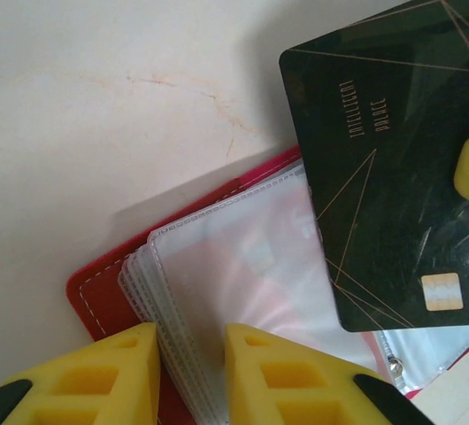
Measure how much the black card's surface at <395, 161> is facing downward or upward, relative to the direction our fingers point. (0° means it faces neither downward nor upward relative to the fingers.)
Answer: Up by 6 deg.
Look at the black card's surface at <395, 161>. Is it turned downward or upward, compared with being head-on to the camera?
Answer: Down.
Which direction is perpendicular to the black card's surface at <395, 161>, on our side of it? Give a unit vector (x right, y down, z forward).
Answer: [-0.25, 0.32, -0.92]
